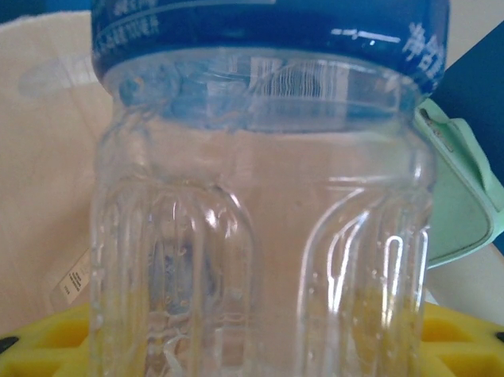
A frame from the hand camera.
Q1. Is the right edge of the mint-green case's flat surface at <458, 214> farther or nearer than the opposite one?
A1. nearer

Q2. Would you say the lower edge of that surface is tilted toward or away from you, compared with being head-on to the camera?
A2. away

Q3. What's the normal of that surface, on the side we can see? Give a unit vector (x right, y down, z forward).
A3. (-0.80, 0.24, -0.55)

